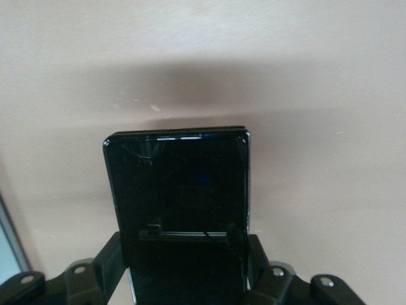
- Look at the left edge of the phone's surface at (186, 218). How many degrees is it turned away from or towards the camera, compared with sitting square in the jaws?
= Away from the camera by 2 degrees.
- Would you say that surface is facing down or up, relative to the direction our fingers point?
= Down.
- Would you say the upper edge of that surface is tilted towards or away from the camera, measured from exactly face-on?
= Towards the camera.
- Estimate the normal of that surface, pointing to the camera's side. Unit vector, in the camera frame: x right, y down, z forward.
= [-0.03, 0.31, -0.95]
